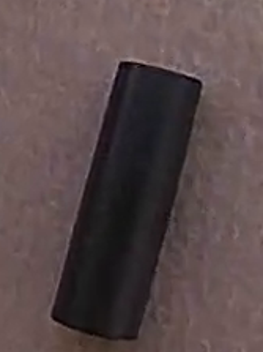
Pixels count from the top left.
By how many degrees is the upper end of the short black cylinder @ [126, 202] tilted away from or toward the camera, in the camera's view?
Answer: toward by 2°
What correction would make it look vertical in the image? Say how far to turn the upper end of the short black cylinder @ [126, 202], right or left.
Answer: turn it left by 15°
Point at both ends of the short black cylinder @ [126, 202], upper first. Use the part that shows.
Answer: [161, 68] and [91, 335]
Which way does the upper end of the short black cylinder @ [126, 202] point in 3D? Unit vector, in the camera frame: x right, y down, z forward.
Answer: [0.25, -0.97, -0.01]
